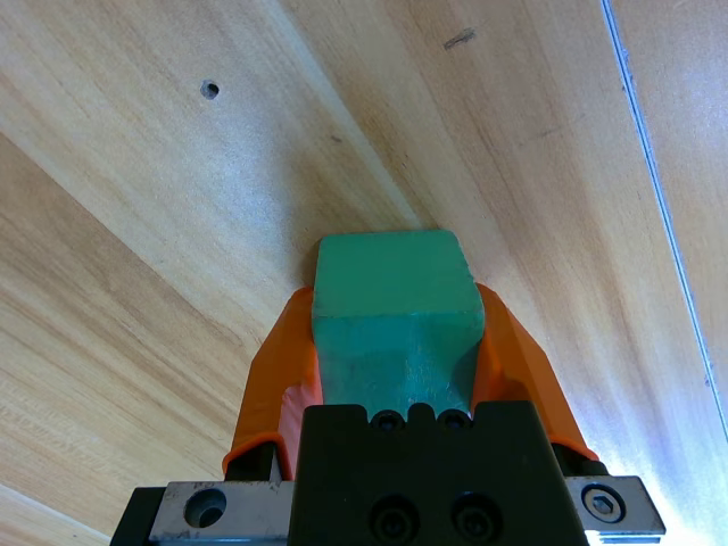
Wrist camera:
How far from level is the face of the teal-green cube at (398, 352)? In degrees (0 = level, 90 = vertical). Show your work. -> Normal (right, down, forward): (0.00, 0.50, -0.87)
Up: (0.05, 0.54, -0.84)
Result: 4 degrees
